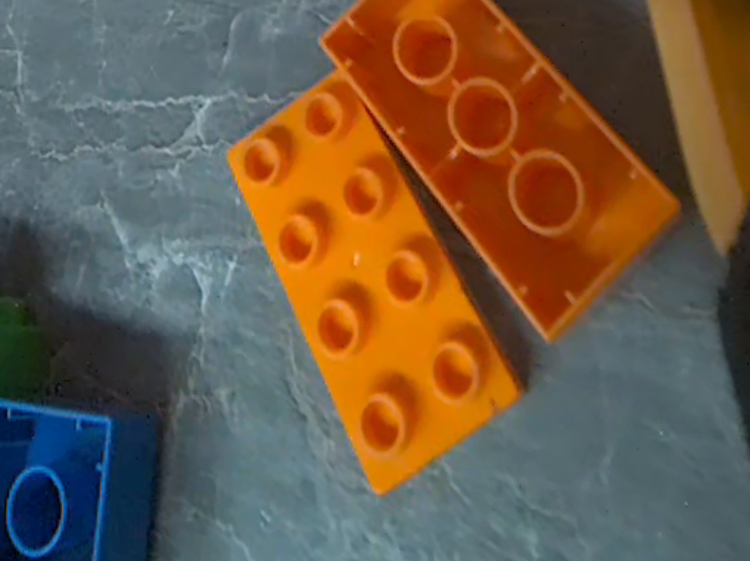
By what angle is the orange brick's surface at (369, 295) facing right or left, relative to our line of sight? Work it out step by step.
Normal (right, down, forward): x=-0.30, y=-0.03, z=-0.95
Result: 18 degrees left
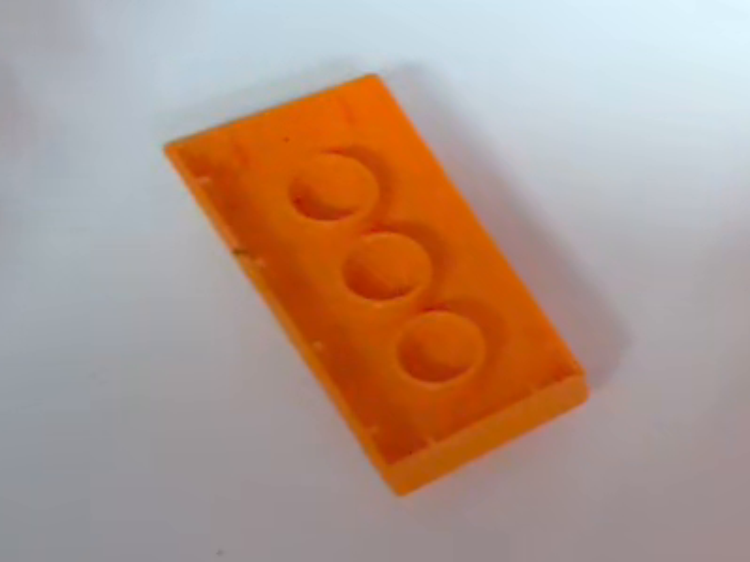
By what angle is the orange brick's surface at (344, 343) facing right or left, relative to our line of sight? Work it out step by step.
Normal (right, down, forward): x=-0.15, y=-0.48, z=-0.87
Result: 11 degrees left
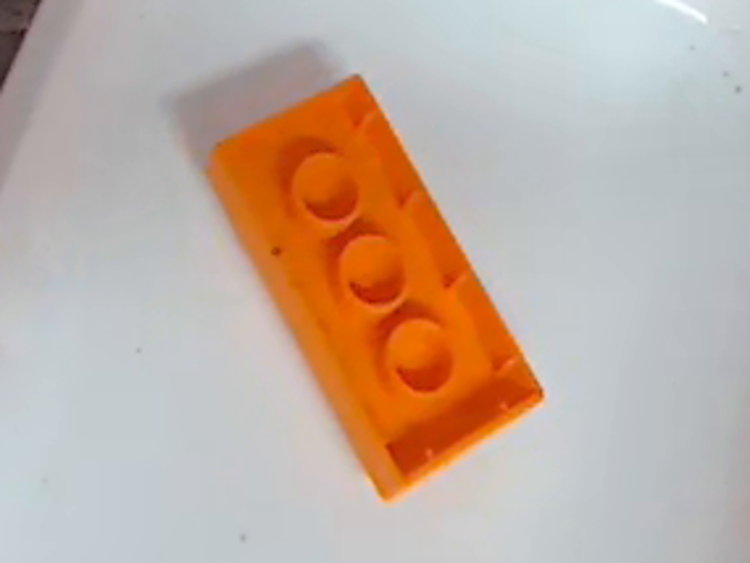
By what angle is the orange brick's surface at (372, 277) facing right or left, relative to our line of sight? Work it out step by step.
Normal (right, down, forward): x=0.28, y=-0.30, z=-0.91
Result: 17 degrees right
